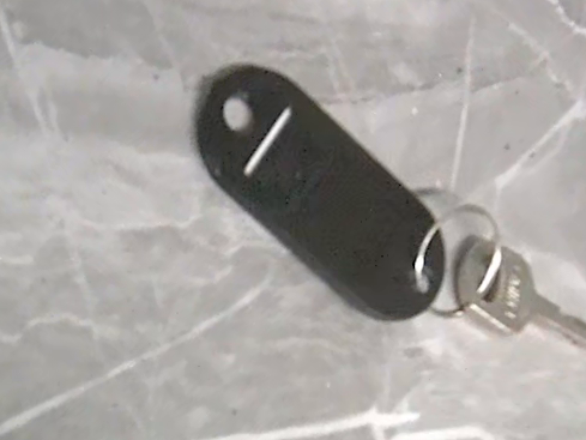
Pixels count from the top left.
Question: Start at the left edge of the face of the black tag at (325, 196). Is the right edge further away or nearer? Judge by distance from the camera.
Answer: further away

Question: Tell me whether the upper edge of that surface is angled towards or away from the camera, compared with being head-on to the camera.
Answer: away from the camera

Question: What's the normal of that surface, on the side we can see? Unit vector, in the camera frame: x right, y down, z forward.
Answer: [0.44, -0.33, -0.84]

